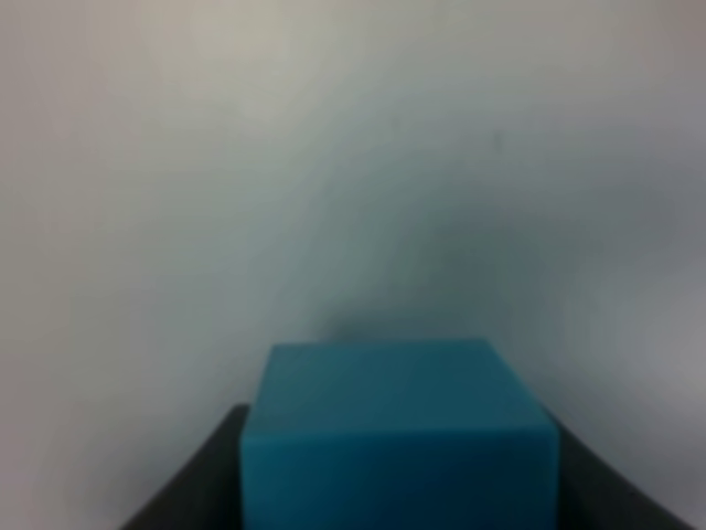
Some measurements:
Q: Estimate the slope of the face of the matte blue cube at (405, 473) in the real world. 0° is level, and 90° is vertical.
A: 4°.
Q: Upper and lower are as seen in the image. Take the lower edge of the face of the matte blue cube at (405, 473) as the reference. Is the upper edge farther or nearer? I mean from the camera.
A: Nearer.
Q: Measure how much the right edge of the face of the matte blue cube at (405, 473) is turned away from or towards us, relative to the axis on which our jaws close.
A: 1° away.
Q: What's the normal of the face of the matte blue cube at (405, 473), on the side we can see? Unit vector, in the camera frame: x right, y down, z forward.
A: [0.06, 0.15, -0.99]
